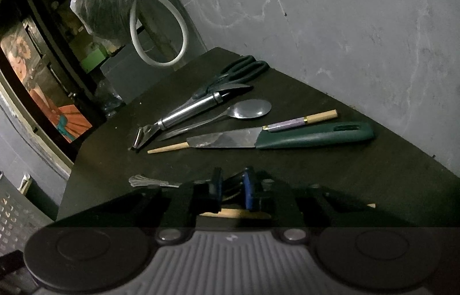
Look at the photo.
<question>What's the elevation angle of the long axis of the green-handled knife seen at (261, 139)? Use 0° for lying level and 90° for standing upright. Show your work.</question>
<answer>Ends: right (373, 130); left (147, 145)
Axis, left to right (right, down, forward): (0.81, -0.03, -0.59)
Up: (-0.45, -0.64, -0.63)
Result: 2 deg</answer>
